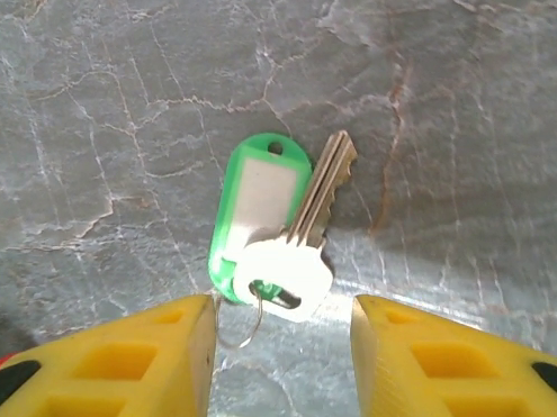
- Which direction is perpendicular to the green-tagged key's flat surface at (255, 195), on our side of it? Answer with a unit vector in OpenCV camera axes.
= x=-0.14, y=0.34, z=-0.93
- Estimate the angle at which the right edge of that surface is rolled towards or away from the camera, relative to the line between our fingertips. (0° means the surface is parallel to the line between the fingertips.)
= towards by 7 deg
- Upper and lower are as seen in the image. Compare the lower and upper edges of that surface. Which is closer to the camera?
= upper
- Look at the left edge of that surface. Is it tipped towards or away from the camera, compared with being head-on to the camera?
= away
